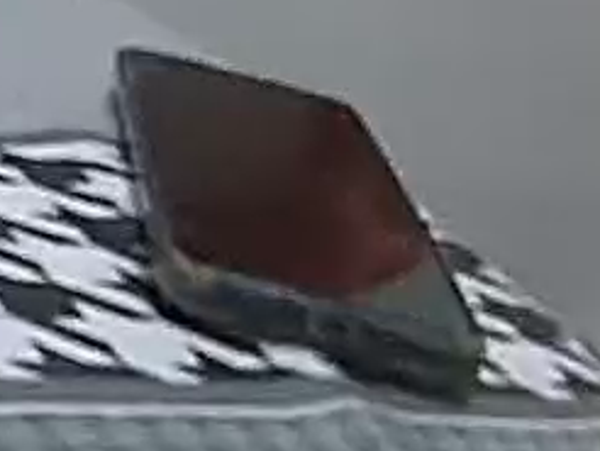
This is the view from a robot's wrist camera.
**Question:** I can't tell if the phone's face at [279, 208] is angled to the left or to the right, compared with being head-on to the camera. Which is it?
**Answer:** to the right

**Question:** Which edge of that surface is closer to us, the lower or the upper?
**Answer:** the lower edge

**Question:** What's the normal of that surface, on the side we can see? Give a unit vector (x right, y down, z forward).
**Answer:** x=0.26, y=-0.90, z=-0.35

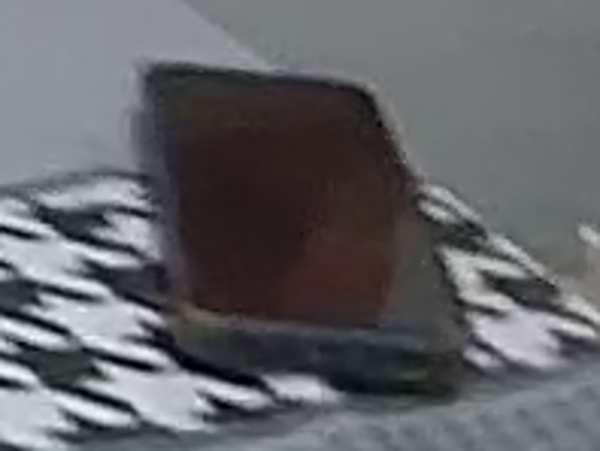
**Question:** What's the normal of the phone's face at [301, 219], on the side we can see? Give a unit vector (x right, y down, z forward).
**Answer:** x=0.16, y=-0.90, z=-0.41

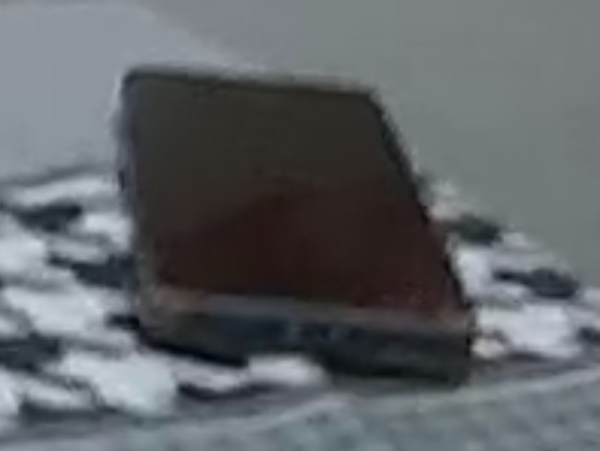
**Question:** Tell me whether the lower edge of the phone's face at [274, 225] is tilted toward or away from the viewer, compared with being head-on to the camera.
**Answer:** toward the viewer

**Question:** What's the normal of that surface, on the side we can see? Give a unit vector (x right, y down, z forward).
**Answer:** x=0.14, y=-0.92, z=-0.37

